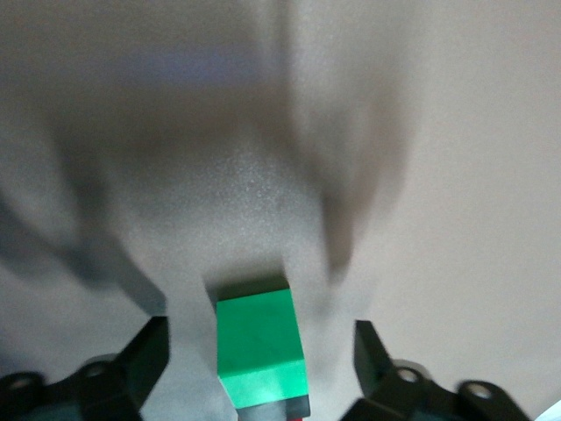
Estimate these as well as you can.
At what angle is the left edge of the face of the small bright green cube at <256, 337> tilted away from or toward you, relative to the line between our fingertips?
away by 2 deg
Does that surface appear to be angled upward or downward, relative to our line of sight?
up
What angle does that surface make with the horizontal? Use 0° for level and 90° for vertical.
89 deg
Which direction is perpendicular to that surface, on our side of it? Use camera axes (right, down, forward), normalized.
(-0.05, -0.74, -0.67)
